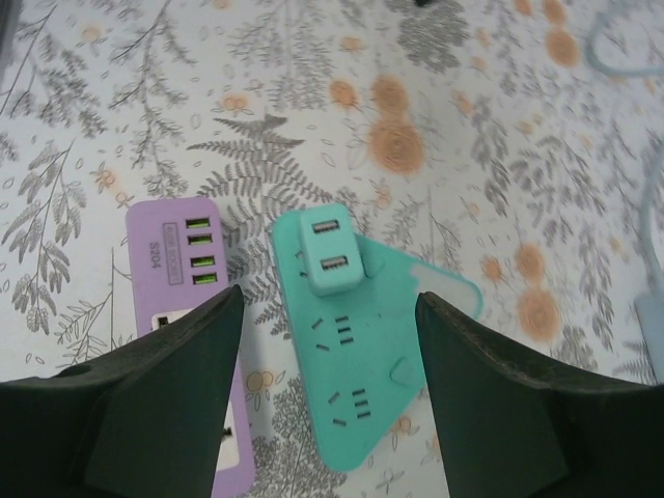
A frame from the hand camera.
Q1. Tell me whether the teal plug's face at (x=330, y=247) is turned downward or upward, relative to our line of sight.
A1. Upward.

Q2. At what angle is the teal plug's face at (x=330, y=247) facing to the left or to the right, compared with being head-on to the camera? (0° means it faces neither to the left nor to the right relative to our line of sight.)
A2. 6 deg to the right.

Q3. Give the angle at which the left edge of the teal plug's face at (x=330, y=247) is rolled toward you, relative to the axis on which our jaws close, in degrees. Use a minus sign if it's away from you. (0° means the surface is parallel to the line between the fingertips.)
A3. 7

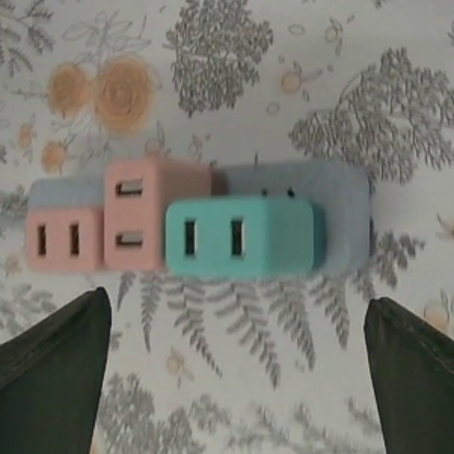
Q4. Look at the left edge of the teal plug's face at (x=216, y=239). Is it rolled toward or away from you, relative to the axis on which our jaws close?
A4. Away from me.

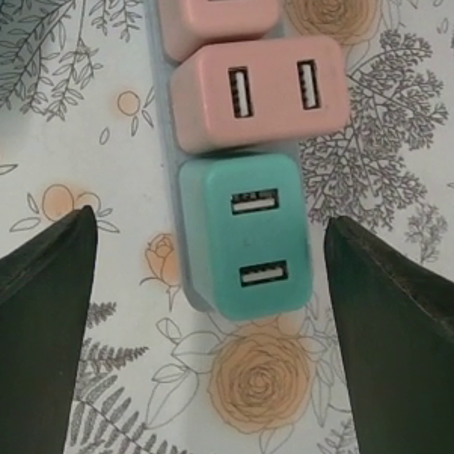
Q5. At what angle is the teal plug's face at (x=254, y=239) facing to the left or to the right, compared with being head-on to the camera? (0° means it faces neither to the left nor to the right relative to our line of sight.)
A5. 17 deg to the right.

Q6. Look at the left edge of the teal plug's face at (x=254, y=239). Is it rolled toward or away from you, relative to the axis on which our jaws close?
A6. Toward me.

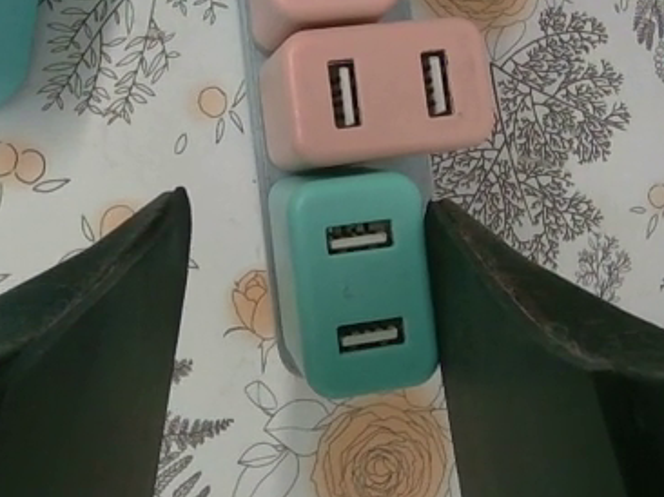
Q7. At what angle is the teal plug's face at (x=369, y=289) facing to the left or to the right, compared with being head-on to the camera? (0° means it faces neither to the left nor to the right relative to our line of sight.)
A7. 11 deg to the right.

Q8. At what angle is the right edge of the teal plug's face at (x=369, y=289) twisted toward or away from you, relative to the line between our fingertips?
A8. 7 deg away from me.

